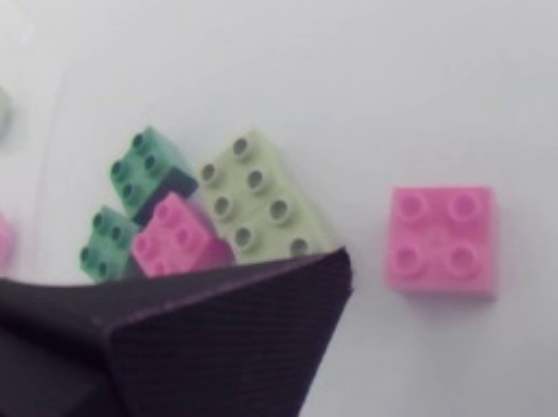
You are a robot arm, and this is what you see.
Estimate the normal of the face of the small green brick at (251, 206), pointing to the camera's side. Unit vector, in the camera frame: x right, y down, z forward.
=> [-0.50, -0.32, -0.80]
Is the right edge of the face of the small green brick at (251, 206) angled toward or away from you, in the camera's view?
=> Toward.
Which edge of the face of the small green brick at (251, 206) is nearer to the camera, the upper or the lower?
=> Lower.
